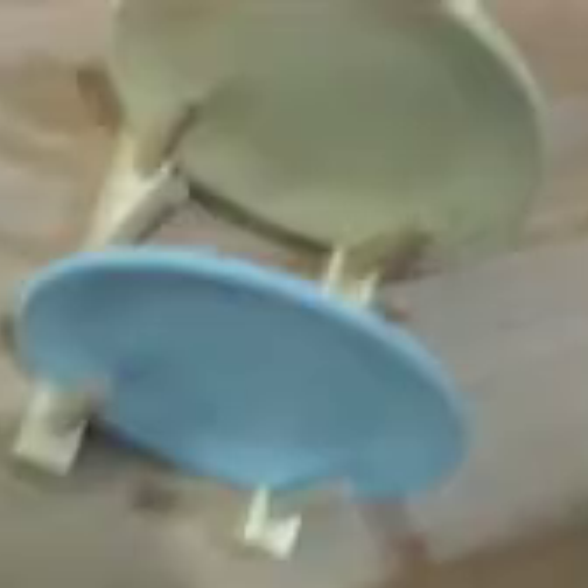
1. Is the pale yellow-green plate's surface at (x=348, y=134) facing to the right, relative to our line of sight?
no
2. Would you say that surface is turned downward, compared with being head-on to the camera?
yes
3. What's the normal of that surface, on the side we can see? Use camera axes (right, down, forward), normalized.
x=-0.26, y=0.83, z=-0.49
